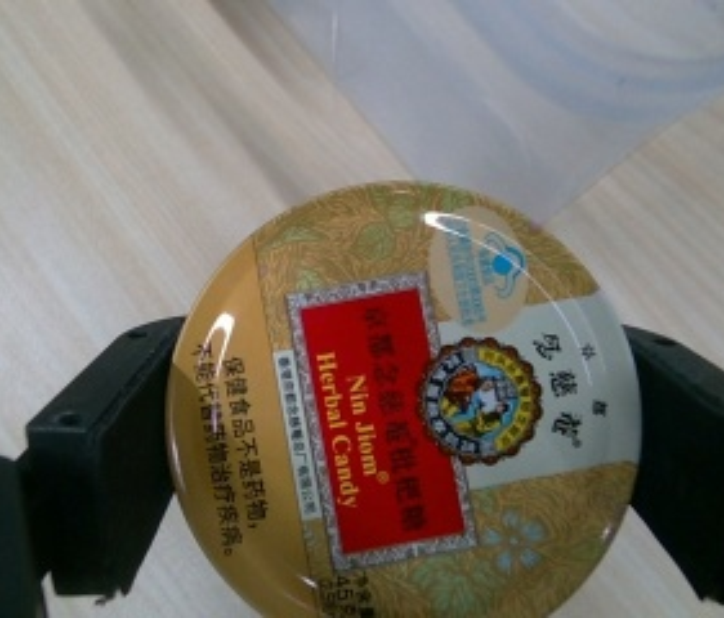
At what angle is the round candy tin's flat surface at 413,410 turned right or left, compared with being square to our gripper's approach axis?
1° left.

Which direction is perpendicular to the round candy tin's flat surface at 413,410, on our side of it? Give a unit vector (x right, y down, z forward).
[0.04, -0.07, -1.00]

